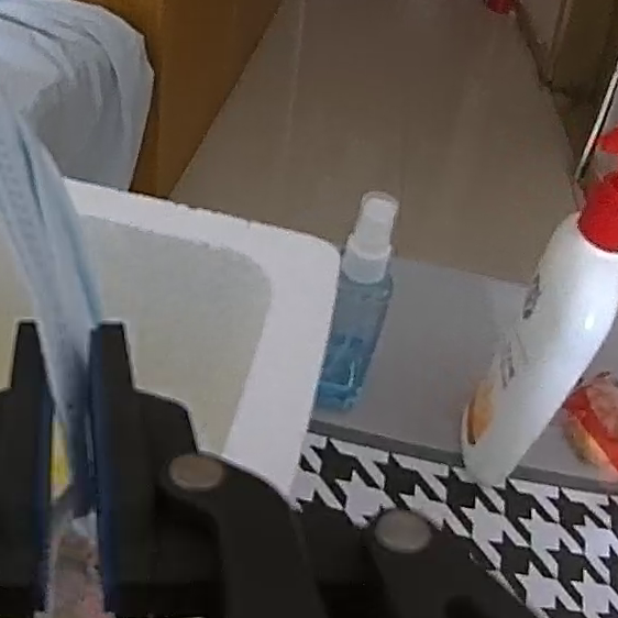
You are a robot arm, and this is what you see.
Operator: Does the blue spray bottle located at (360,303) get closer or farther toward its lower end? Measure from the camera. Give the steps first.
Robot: Ends: lower (337,413); upper (377,191)
Axis, upper to lower (right, down, forward): x=-0.09, y=0.77, z=0.63
Result: Farther
